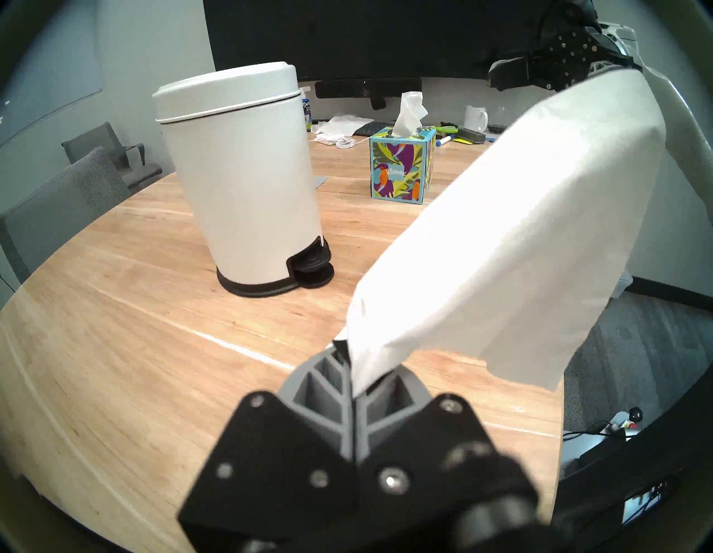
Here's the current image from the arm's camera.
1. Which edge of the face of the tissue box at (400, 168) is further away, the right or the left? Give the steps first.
Normal (right, down, forward): [-0.37, 0.62, -0.69]
Result: the left edge
